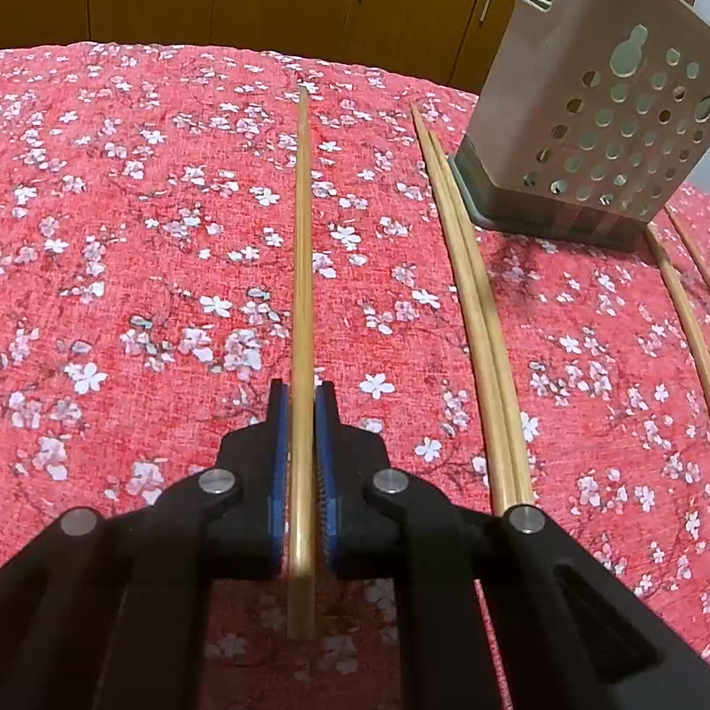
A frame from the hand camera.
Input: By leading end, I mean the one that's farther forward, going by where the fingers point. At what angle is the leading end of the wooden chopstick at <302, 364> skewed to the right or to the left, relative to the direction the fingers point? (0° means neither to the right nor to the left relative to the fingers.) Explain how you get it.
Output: Ends: upper <303, 87>; lower <301, 638>
Axis, lower to upper (right, down, forward): x=-0.07, y=-0.83, z=0.55
Fingers: x=-0.13, y=-0.40, z=0.91
Result: Right by 1 deg
